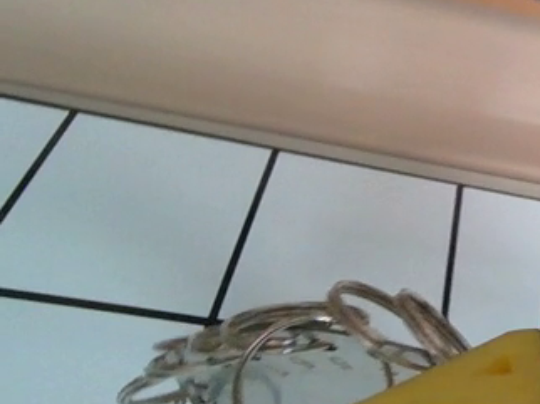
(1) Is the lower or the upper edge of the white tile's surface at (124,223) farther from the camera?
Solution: Upper.
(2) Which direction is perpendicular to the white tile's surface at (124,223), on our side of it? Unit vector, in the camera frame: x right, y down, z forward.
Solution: [-0.02, -0.57, -0.82]
